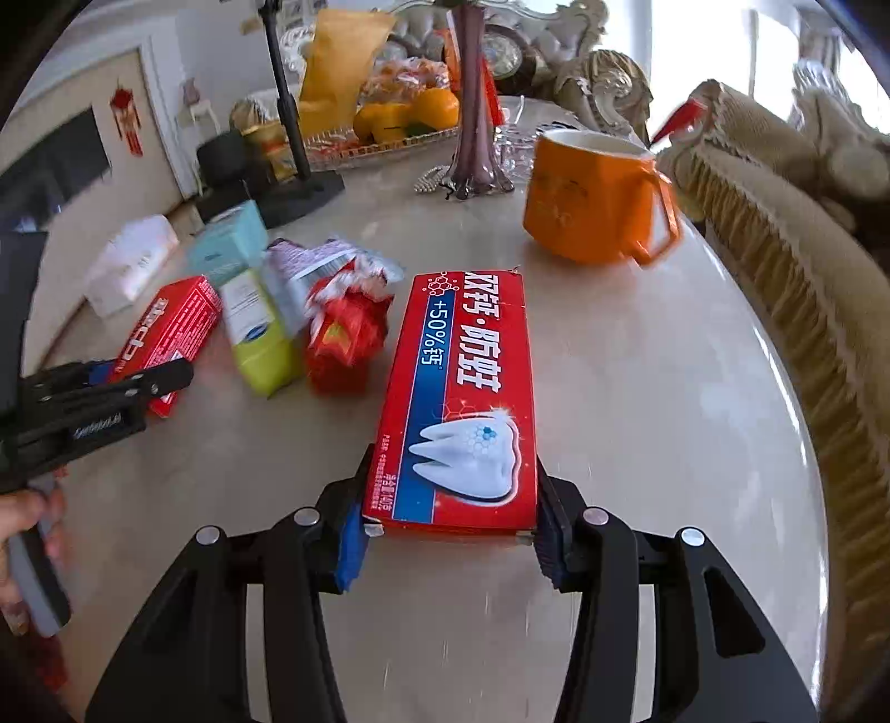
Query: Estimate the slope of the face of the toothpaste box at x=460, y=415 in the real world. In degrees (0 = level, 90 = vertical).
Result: 5°
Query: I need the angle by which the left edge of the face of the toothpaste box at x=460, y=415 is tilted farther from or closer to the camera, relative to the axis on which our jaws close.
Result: 0°
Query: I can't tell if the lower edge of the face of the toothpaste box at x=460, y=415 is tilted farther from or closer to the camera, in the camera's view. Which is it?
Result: Closer
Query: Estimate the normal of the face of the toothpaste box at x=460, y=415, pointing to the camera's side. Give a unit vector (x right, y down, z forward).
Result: [-0.01, -0.62, -0.79]
